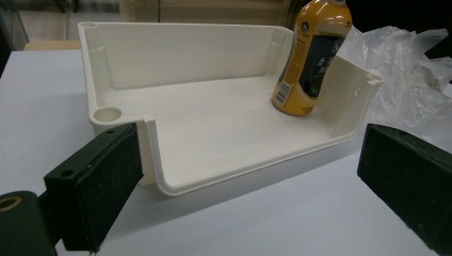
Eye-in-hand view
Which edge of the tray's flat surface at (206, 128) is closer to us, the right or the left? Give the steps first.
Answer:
Normal (right, down, forward): [0.15, -0.77, -0.62]
Result: the left edge
